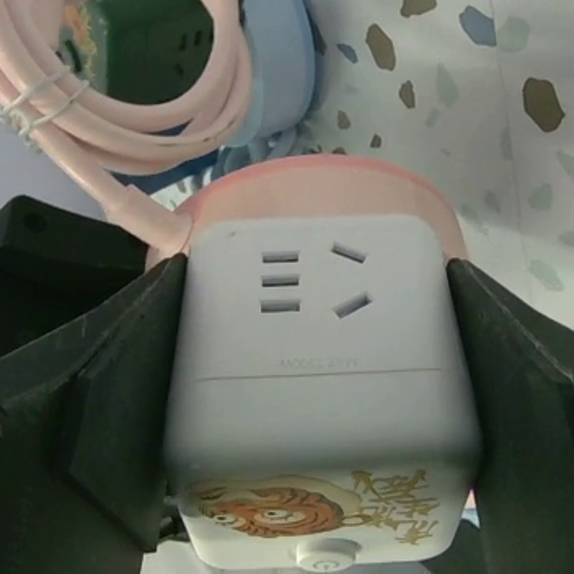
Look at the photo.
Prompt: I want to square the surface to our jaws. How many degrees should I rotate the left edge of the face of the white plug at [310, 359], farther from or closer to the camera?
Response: Turn it 2° closer to the camera

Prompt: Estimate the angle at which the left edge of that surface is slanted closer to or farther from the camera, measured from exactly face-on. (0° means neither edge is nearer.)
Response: 4° farther from the camera

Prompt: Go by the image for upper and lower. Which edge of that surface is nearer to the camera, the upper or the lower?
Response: The lower edge

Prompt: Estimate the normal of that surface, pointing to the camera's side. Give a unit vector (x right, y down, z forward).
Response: x=-0.09, y=-0.55, z=-0.83

